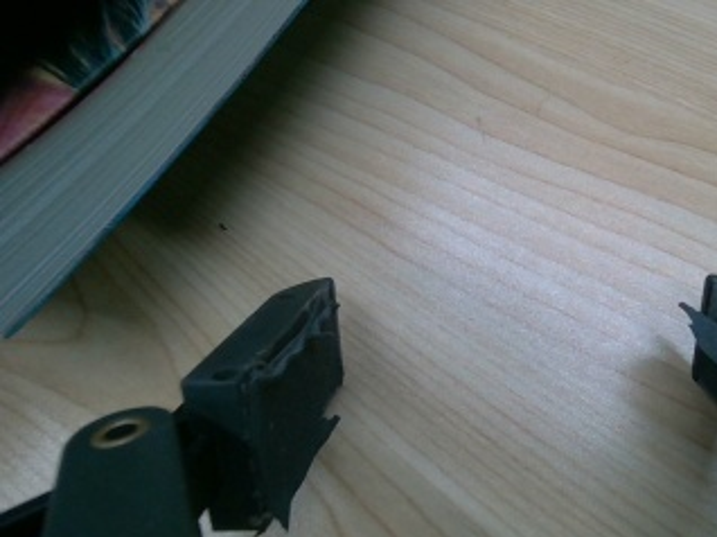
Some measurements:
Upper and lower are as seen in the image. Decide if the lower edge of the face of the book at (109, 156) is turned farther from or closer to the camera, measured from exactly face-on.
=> Farther.
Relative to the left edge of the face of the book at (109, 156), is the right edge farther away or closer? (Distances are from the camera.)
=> Farther away.
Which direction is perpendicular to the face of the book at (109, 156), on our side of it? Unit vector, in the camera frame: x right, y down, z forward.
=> (0.86, 0.28, -0.42)
